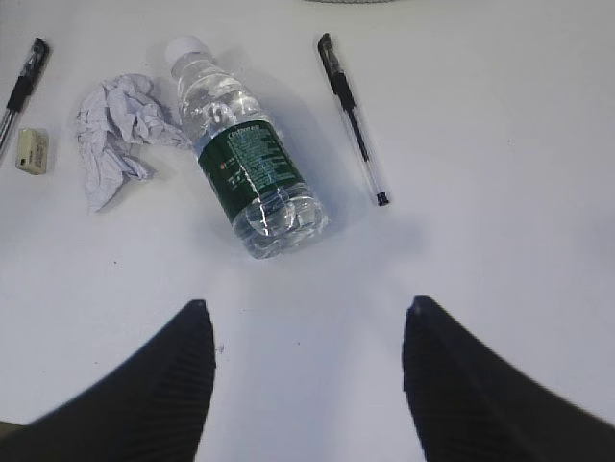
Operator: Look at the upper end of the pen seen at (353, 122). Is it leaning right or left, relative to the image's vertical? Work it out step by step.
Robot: Ends: upper (321, 35); lower (384, 205)
Result: left
